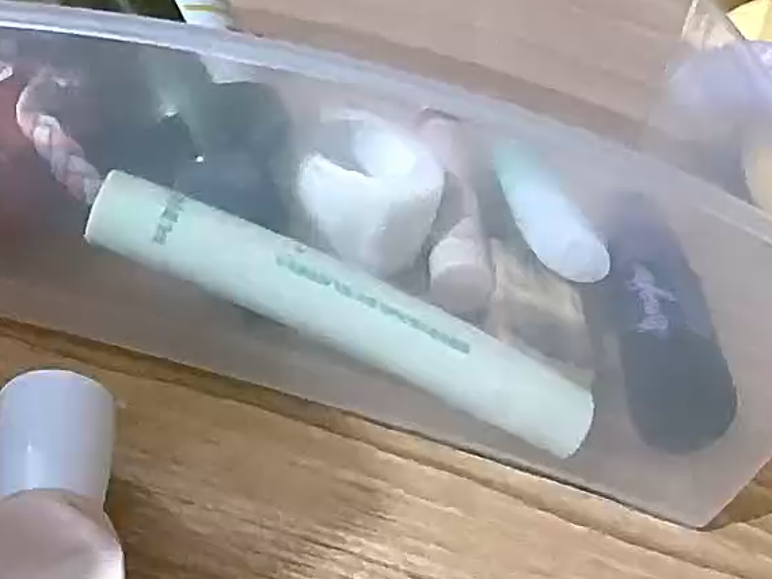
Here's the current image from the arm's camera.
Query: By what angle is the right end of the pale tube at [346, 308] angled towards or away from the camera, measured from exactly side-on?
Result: 13 deg away.
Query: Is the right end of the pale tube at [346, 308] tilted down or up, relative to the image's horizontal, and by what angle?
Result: 25 deg down.
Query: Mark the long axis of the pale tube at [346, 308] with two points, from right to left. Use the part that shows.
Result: [587, 433] and [94, 201]
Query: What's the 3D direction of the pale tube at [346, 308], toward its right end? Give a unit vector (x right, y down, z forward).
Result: x=0.89, y=0.40, z=0.23
